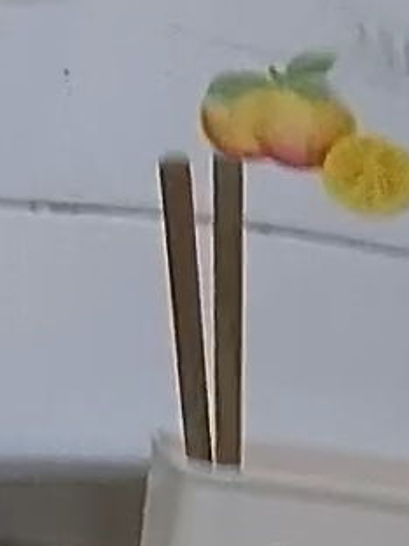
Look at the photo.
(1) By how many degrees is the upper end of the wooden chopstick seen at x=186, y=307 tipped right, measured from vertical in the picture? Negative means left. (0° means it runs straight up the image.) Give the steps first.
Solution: Ends: upper x=173, y=154; lower x=199, y=463
Result: -5
